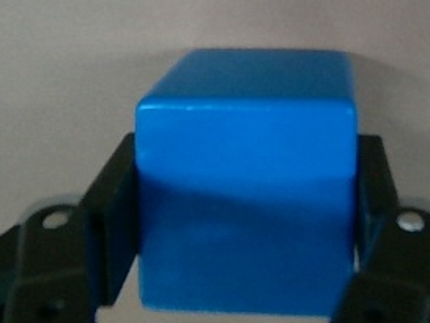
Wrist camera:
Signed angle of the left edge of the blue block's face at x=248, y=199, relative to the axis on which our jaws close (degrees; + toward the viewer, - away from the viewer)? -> -3
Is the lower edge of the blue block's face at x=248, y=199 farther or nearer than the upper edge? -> farther
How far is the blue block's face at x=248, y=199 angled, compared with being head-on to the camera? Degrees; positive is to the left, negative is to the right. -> 7
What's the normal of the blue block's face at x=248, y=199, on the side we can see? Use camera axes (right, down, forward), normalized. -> [-0.16, 0.36, -0.92]
